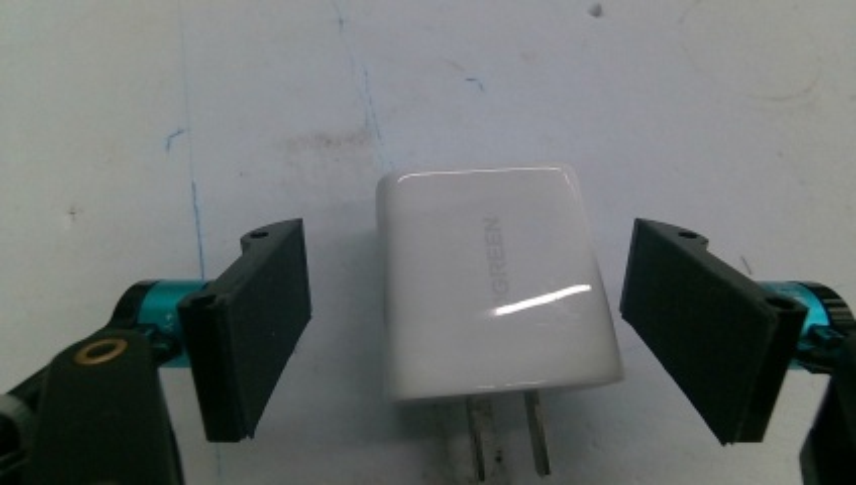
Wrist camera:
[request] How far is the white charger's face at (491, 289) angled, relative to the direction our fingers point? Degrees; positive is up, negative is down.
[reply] 42
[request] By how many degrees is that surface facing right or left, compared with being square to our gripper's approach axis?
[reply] Right by 3 degrees
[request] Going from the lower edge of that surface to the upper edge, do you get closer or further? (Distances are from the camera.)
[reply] Further
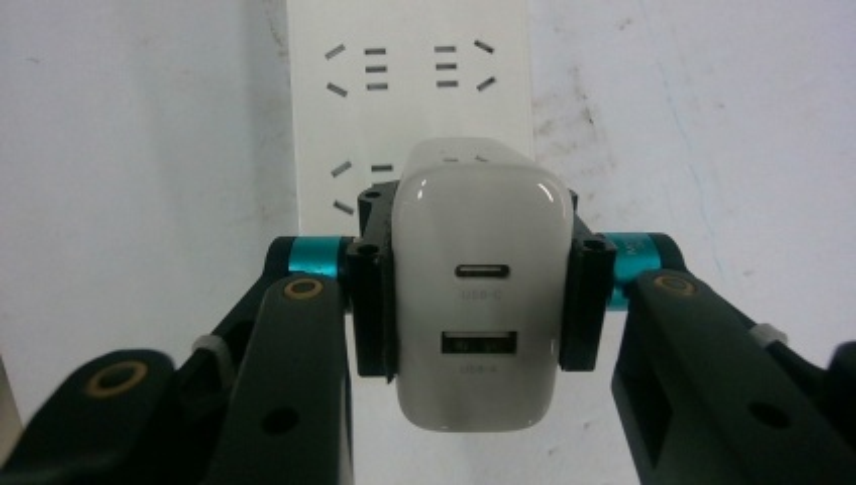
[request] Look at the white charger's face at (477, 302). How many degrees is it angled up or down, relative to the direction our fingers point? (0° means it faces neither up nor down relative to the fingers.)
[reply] Up by 2 degrees
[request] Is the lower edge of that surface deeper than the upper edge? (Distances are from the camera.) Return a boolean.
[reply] True
